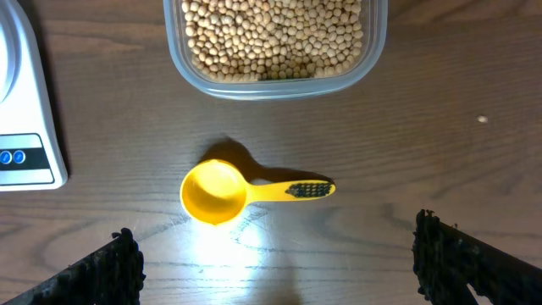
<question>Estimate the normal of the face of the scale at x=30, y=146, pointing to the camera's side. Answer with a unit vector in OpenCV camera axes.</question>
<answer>[-0.01, 0.29, -0.96]</answer>
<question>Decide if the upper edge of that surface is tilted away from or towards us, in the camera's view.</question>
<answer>towards</answer>
